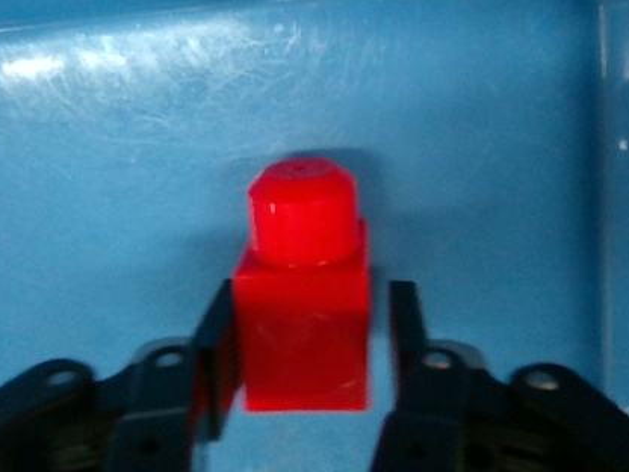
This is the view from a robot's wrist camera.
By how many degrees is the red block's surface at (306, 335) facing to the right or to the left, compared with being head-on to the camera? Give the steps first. Normal (right, down, forward): [-0.04, 0.33, -0.94]
Result: left by 3 degrees
